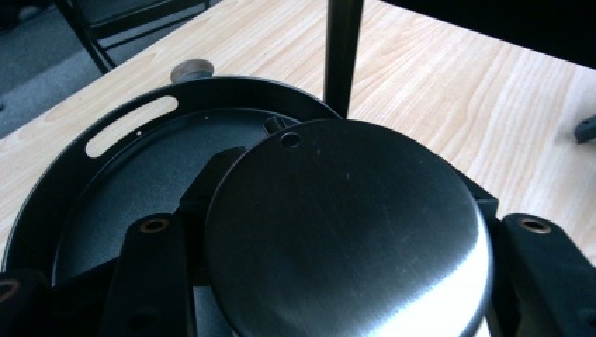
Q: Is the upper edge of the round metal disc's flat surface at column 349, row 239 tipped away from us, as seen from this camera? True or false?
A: True
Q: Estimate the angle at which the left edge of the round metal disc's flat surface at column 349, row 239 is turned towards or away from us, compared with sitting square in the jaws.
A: 3 deg away
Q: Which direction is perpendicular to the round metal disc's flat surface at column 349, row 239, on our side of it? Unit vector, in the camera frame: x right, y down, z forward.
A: [-0.06, -0.60, -0.80]
